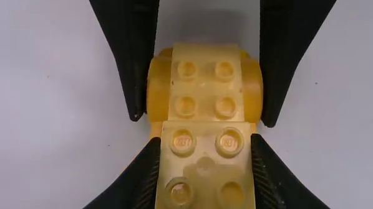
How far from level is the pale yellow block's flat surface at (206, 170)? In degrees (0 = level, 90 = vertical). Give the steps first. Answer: Normal (right, down, forward): x=-0.05, y=-0.24, z=-0.97
Up: x=-0.04, y=-0.28, z=-0.96
Result: 2 deg
